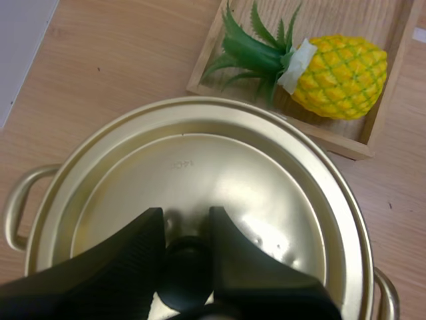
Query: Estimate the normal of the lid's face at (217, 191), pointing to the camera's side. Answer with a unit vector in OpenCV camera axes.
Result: (-0.04, -0.12, -0.99)
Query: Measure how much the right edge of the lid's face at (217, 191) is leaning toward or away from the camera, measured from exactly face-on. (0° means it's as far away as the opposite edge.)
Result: Toward the camera by 1°
